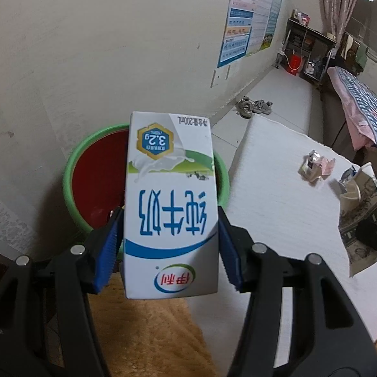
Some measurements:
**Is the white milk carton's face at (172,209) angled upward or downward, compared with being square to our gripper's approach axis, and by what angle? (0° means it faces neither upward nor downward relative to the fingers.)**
Upward by 37 deg

